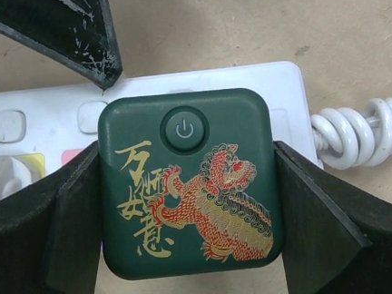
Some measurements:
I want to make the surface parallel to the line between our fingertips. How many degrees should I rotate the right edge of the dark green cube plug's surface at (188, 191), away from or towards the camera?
turn it 1 deg towards the camera

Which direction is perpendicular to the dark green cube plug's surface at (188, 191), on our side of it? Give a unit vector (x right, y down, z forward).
x=0.01, y=0.00, z=-1.00

